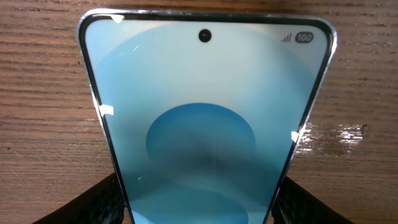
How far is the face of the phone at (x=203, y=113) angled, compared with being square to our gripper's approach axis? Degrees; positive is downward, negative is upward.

4

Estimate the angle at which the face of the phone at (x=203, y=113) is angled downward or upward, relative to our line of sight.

30 degrees downward

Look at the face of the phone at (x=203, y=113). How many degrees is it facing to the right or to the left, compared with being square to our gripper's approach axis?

1 degree to the left

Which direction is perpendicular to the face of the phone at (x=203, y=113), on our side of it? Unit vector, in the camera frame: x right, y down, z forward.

[-0.02, 0.49, -0.87]

